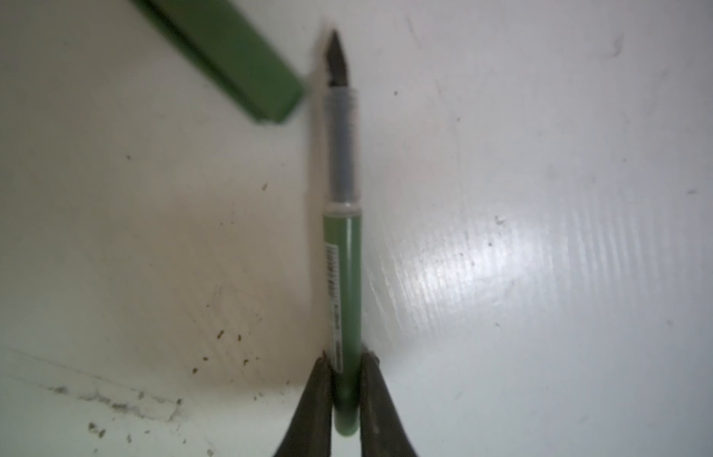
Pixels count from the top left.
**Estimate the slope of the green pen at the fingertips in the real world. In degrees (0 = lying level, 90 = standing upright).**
4°

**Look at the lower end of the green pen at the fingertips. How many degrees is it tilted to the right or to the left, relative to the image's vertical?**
1° right

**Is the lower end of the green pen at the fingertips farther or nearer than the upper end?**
Farther

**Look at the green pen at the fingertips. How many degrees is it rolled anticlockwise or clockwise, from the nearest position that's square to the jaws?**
1° anticlockwise

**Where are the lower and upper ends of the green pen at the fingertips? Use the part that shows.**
347,435 and 338,31

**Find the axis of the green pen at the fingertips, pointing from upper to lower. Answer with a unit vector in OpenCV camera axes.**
[0.01, 0.97, 0.23]

